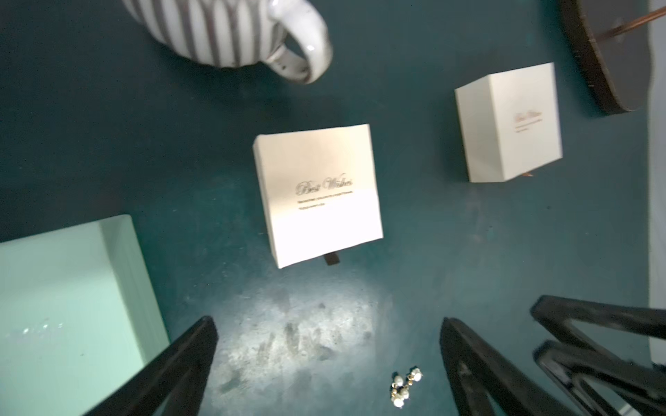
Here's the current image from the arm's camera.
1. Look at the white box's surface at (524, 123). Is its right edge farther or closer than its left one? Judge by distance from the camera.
farther
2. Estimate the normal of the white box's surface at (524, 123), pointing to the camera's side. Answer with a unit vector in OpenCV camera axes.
[0.33, 0.06, -0.94]
